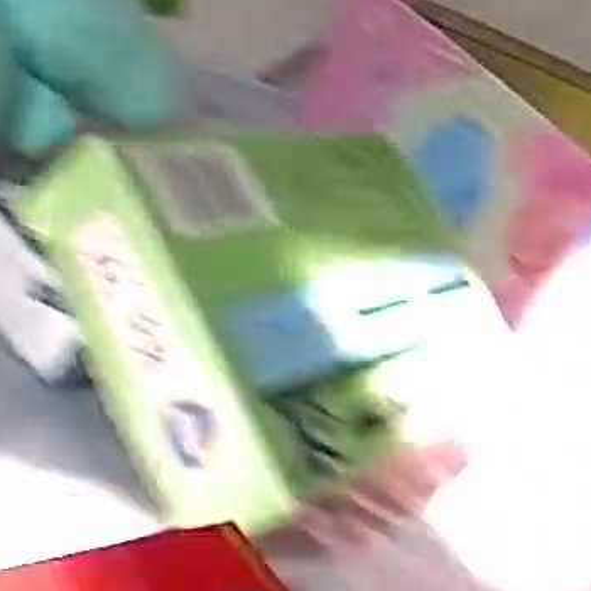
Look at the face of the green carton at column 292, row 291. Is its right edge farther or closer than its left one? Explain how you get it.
Normal (right, down, forward): x=0.71, y=-0.47, z=-0.53
Result: Farther

